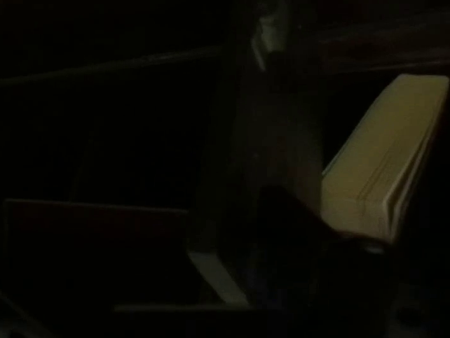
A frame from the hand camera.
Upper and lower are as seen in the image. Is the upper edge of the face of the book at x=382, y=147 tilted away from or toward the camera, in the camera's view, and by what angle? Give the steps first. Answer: Normal (right, down, forward): x=-0.09, y=-0.55, z=-0.83
Result: 36° away
